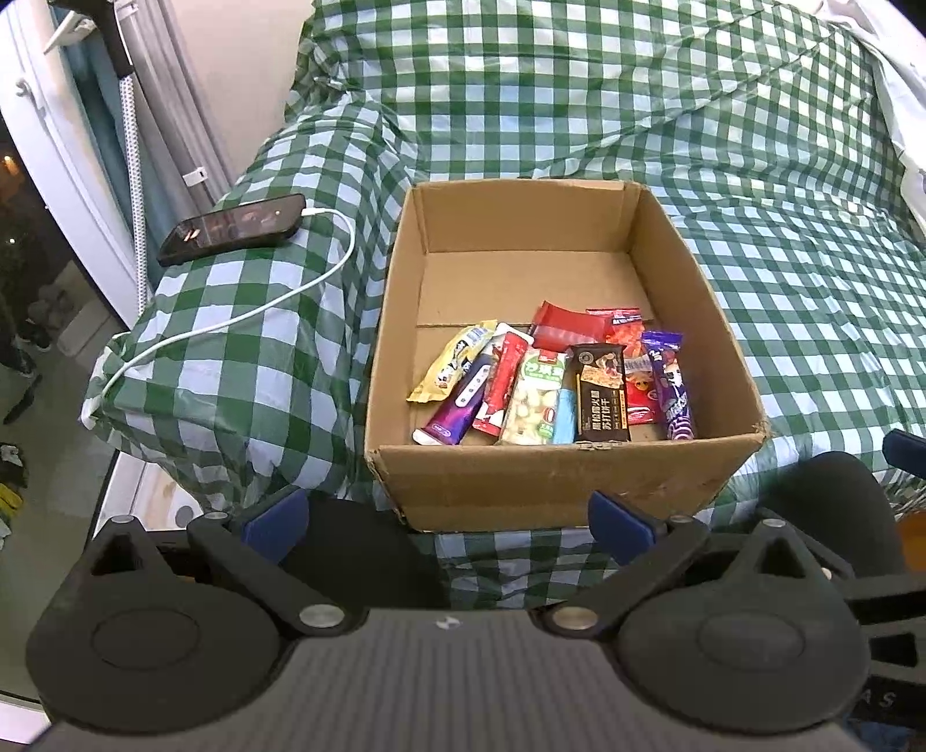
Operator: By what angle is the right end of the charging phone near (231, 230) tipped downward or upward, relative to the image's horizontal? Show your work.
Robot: Ends: right (307, 214); left (156, 251)
Result: up by 14 degrees
